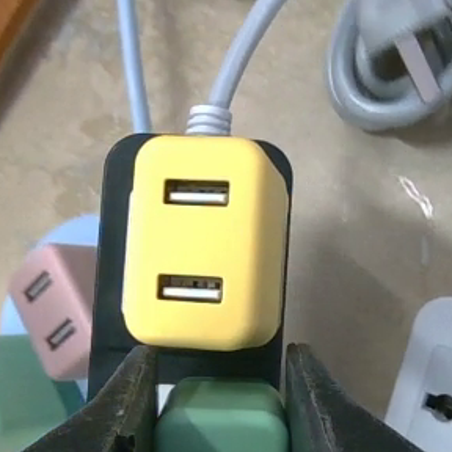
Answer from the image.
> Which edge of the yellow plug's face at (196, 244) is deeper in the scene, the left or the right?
Left
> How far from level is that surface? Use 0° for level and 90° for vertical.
26°
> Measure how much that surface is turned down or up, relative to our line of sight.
Up by 4°
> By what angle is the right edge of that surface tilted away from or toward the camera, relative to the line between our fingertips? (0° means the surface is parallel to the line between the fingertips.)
Toward by 5°
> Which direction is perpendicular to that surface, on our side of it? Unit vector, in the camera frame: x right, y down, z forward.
(-0.10, -0.09, -0.99)
